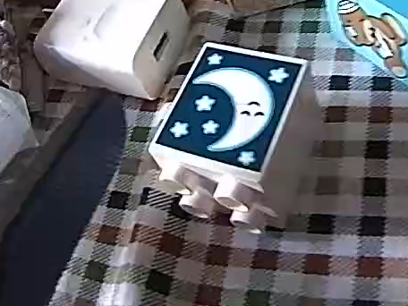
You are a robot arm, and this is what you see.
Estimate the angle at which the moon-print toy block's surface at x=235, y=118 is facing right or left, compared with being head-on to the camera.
Left by 16 degrees.

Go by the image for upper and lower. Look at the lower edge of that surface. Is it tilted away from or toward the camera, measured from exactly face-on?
Toward.

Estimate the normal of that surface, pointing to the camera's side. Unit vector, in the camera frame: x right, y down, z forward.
(-0.28, -0.49, -0.83)

